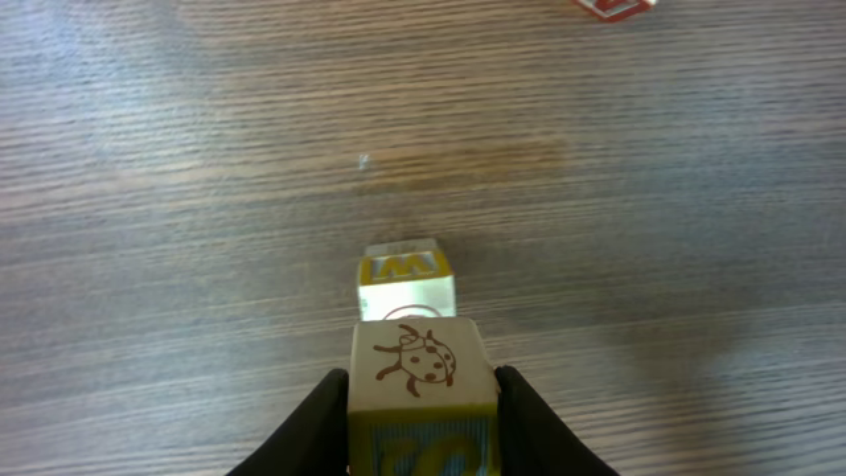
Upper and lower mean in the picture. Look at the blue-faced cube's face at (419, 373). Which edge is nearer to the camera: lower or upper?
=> lower
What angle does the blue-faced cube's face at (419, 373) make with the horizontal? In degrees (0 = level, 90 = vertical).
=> 84°
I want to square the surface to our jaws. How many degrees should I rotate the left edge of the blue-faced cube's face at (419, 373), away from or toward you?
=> turn it 1° toward me
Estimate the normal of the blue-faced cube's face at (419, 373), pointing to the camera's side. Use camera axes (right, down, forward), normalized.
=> [0.00, -0.93, -0.38]
